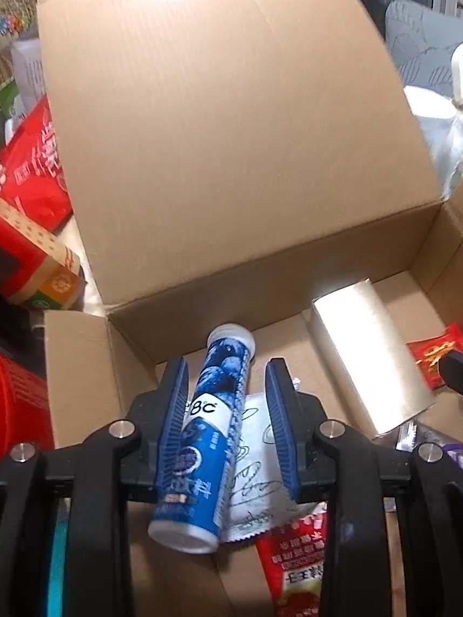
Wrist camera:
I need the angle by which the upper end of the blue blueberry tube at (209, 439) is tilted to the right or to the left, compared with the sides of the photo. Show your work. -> Ends: upper (233, 323); lower (184, 552)
Result: right by 12 deg
